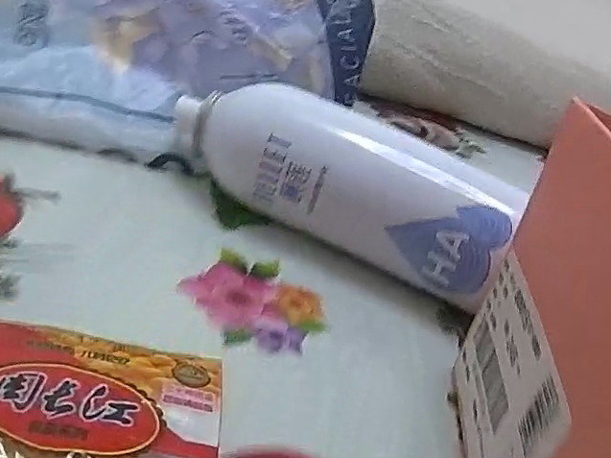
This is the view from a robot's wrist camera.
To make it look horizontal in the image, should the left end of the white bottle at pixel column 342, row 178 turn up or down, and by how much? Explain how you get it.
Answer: Ends: left column 175, row 108; right column 502, row 260
Result: Turn it 25 deg down.
